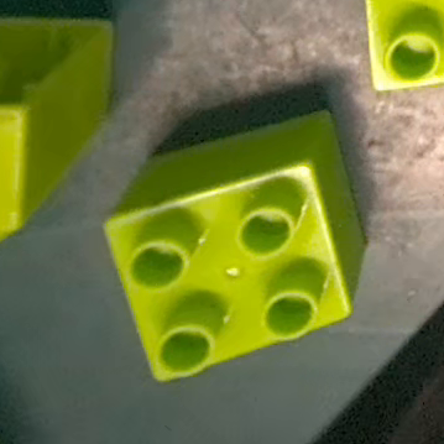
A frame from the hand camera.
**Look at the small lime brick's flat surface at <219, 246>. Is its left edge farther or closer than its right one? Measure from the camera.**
Farther.

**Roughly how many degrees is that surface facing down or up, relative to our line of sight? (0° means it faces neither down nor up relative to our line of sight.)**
31° down.

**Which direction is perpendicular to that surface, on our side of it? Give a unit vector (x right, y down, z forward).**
x=-0.22, y=0.49, z=-0.85

